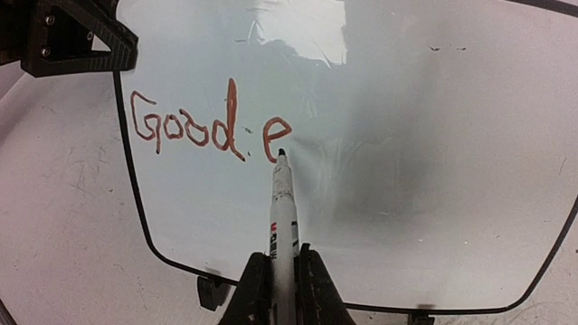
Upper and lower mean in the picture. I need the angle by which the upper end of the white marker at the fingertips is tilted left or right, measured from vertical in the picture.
0 deg.
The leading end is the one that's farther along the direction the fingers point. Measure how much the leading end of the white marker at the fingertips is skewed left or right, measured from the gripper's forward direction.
0 deg.
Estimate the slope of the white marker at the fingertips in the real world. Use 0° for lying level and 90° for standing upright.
26 deg.
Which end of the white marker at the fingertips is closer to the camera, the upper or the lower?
Lower.
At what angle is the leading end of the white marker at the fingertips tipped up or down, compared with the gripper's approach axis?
3 deg down.
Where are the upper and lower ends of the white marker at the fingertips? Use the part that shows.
282,149 and 284,324
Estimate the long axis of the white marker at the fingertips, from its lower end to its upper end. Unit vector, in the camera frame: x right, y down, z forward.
[-0.02, -0.55, 0.84]
